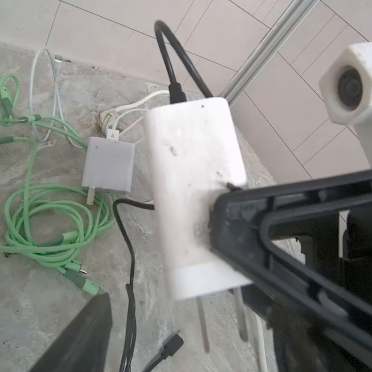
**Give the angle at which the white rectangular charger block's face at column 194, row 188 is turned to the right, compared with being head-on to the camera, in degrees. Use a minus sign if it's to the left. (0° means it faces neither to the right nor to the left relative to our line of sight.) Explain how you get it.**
Normal (right, down, forward): x=0.02, y=-0.19, z=-0.98
Result: 3

